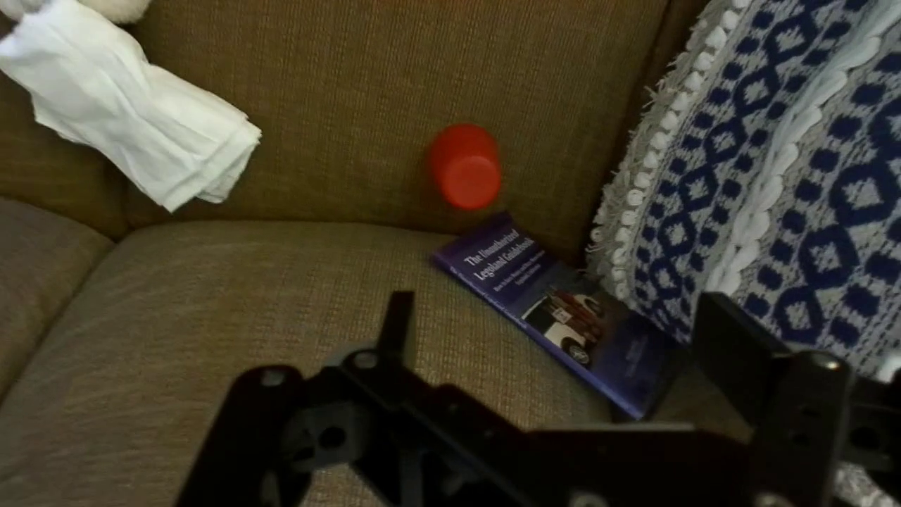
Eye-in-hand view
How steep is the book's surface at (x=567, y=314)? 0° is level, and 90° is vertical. 80°.
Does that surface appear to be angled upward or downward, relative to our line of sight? Upward.
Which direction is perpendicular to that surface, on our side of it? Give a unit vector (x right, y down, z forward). x=0.41, y=-0.76, z=-0.51
